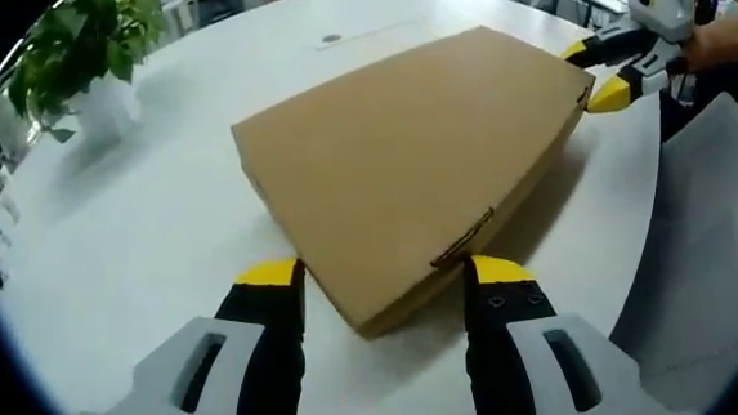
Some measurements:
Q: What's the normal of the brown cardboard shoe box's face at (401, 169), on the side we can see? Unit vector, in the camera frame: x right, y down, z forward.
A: [-0.08, -0.55, -0.83]
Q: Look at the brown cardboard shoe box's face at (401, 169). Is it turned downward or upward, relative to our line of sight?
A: Up.
